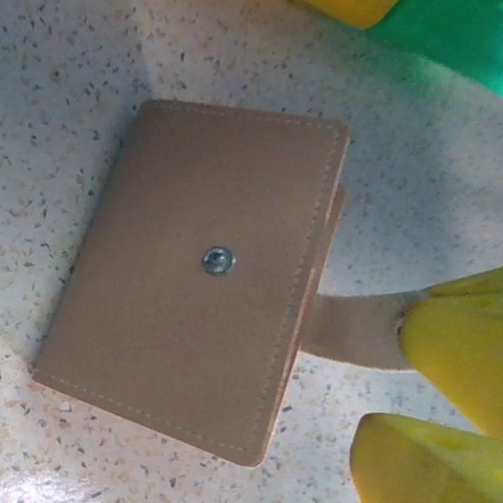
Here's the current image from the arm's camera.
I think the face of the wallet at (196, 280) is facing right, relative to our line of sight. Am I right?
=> No.
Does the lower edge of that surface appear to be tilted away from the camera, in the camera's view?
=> No.
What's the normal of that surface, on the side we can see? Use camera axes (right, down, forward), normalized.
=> x=-0.17, y=-0.31, z=-0.93
